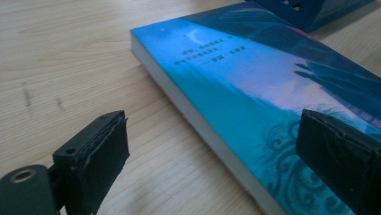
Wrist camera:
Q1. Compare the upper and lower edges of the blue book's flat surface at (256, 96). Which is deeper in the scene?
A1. Upper

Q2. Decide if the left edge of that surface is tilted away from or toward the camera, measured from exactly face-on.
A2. Toward

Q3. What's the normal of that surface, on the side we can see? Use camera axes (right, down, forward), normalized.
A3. x=0.11, y=-0.58, z=-0.81

